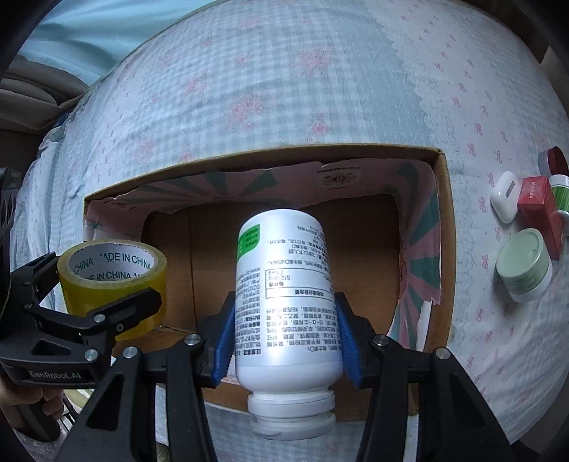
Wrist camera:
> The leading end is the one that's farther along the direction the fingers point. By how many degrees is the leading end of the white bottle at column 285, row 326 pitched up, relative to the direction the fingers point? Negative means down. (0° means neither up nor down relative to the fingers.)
45
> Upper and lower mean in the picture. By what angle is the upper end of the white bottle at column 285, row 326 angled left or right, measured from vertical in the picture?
4 deg left
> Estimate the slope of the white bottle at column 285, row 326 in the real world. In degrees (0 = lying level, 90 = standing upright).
29 deg
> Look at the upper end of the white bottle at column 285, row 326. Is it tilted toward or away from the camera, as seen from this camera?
away
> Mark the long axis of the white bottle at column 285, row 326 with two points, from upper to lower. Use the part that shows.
column 278, row 209 and column 292, row 439
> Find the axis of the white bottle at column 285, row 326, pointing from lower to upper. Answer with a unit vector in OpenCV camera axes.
[-0.06, -0.83, 0.55]
